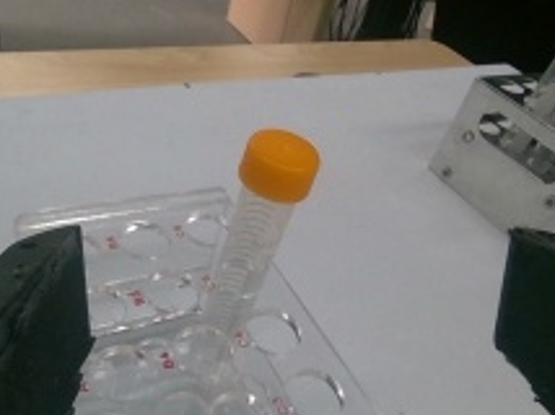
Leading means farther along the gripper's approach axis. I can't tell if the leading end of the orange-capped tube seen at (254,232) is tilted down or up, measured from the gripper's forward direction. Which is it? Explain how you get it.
Ends: lower (216,331); upper (292,133)
Axis, upper to lower (right, down, forward): (-0.31, 0.79, 0.53)
Fingers: (-0.07, -0.23, 0.97)
Result: Down
